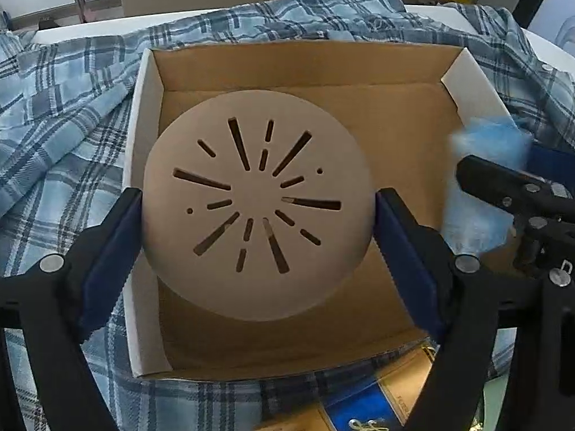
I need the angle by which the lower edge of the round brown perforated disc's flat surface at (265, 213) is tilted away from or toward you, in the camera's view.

Toward by 14 deg.

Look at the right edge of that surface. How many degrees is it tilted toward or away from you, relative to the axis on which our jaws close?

0 deg.

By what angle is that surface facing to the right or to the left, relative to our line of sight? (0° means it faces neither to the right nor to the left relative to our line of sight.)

Right by 2 deg.

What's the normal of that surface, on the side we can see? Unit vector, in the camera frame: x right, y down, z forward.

[0.09, -0.23, -0.97]

